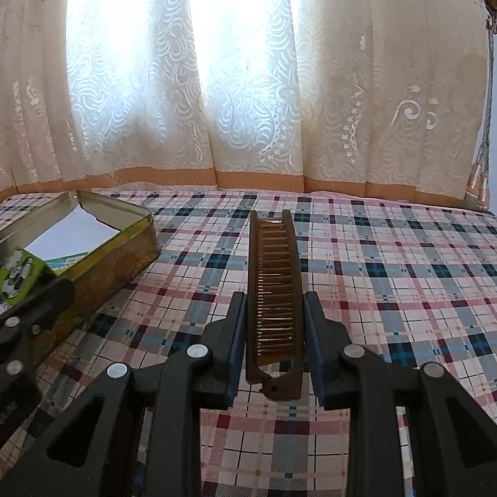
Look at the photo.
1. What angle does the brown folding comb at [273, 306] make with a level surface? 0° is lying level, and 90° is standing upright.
20°
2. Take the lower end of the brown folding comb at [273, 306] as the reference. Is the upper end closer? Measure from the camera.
No
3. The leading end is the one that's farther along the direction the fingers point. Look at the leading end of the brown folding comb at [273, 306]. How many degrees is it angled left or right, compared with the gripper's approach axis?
Left by 2°
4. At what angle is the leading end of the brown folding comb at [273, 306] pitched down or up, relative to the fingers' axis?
Up by 36°
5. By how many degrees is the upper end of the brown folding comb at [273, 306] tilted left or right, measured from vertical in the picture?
Left by 2°
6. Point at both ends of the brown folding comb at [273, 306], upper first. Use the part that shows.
[270, 210] and [276, 401]
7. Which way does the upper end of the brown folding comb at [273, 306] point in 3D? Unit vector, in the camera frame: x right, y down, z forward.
(0.03, -0.81, 0.58)
